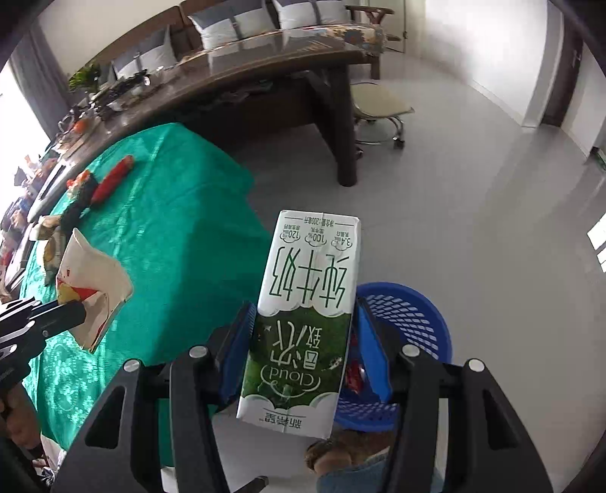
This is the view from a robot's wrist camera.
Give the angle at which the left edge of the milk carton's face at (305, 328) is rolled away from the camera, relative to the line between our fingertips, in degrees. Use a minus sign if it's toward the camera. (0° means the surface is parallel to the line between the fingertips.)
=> 6
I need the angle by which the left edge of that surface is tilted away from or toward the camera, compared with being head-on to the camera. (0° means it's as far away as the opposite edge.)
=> away by 5°
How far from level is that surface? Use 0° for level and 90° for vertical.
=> 4°
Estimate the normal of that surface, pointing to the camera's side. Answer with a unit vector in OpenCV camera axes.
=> (-0.10, -0.42, -0.90)
